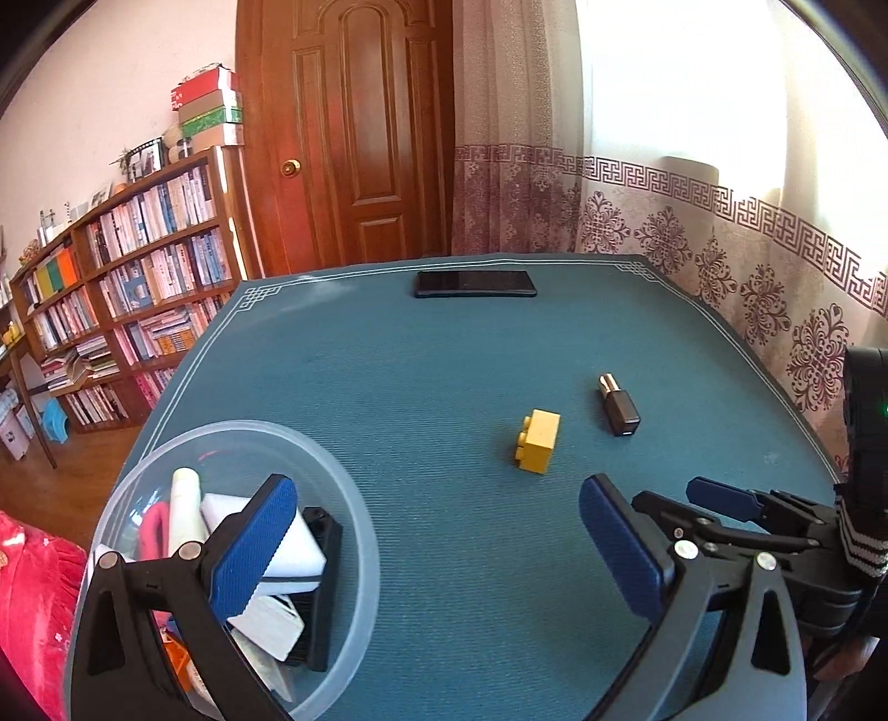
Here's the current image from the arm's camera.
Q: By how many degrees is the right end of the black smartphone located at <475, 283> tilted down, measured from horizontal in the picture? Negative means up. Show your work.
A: Ends: right <536, 283>; left <414, 284>
Result: -1
